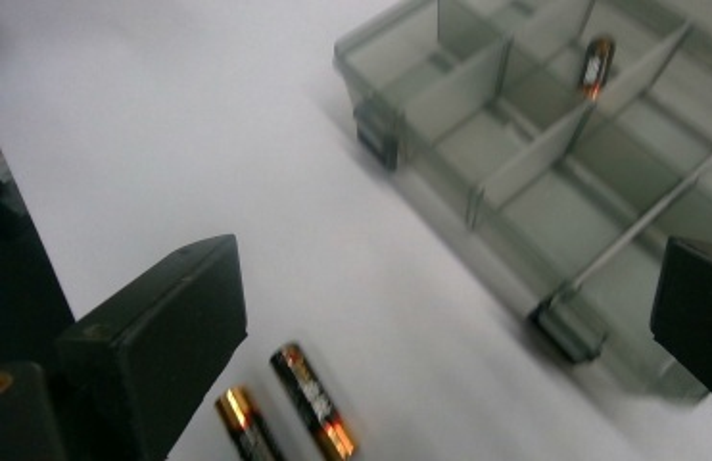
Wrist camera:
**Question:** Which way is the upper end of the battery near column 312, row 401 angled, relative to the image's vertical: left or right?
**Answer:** left

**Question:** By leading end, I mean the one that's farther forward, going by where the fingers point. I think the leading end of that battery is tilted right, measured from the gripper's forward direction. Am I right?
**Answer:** nope

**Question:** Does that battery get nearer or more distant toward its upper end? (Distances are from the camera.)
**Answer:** more distant

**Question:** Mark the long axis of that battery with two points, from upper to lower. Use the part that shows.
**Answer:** column 280, row 348 and column 346, row 458

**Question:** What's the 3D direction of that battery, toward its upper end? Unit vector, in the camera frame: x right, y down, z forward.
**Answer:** (-0.55, -0.70, 0.46)

